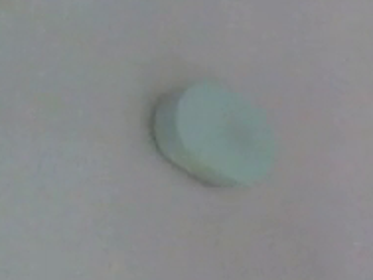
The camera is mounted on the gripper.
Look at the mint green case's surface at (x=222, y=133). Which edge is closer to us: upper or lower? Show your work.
Normal (right, down, forward): [0.54, -0.12, -0.83]
Result: The lower edge.
